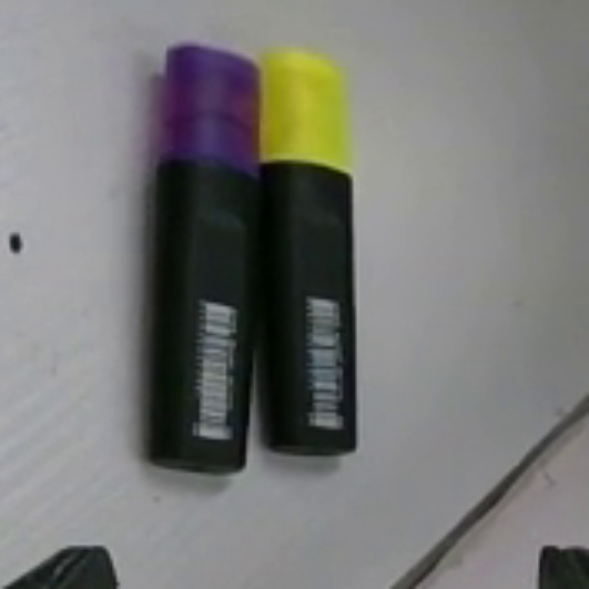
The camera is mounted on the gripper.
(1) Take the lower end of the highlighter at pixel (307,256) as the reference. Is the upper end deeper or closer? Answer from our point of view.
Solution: deeper
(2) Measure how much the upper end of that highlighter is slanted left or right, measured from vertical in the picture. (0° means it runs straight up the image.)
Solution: 0°
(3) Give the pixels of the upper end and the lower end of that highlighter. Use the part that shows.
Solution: (307,51) and (308,454)
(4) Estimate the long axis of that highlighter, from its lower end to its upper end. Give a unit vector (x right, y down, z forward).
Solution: x=0.00, y=-0.96, z=0.26
